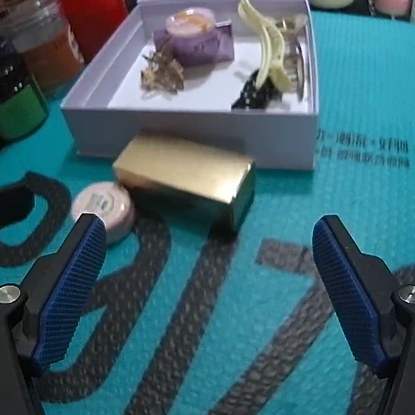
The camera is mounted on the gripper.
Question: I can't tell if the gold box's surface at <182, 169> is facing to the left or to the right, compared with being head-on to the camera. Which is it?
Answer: to the left

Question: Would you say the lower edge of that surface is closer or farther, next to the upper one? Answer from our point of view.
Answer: closer

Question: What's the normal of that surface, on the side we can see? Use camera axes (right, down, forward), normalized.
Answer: (-0.13, -0.56, -0.82)

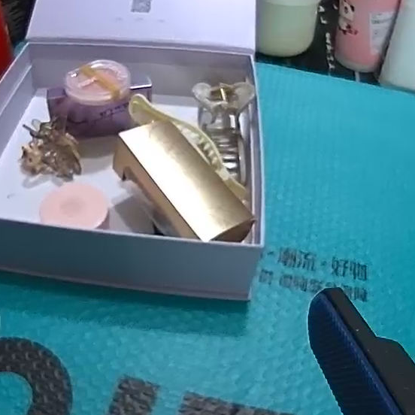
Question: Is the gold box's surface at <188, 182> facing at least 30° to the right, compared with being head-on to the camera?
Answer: no

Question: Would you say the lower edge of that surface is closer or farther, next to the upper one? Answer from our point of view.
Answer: closer

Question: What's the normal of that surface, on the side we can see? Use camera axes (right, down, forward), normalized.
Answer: (0.25, -0.59, -0.77)

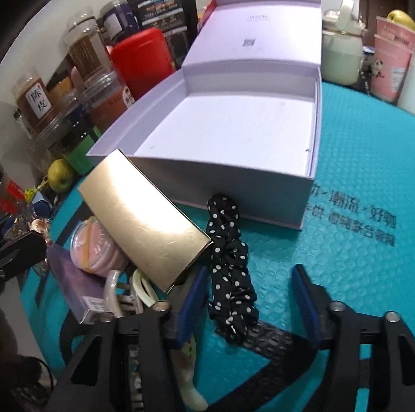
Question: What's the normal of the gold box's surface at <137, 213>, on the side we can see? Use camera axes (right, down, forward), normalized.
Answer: (0.02, -0.24, -0.97)

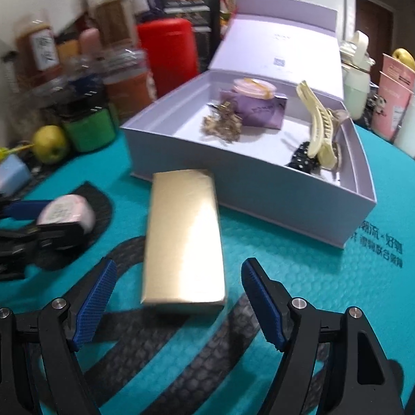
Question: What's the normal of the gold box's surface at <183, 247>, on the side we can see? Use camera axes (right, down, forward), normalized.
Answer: (-0.01, -0.61, -0.79)

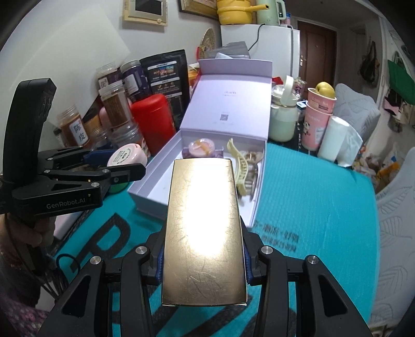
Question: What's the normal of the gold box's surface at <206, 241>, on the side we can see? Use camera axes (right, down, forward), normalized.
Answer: (0.00, -0.62, -0.79)

